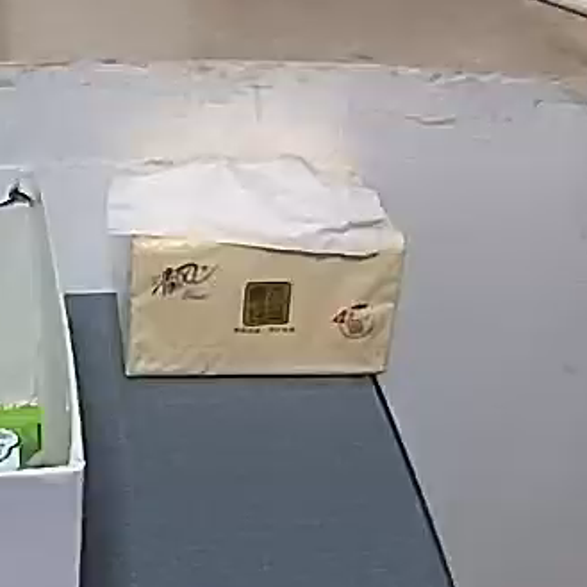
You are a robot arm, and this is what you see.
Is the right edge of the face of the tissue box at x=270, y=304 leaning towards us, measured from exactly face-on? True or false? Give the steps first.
Normal (right, down, forward): [0.21, 0.51, -0.84]
Result: False.
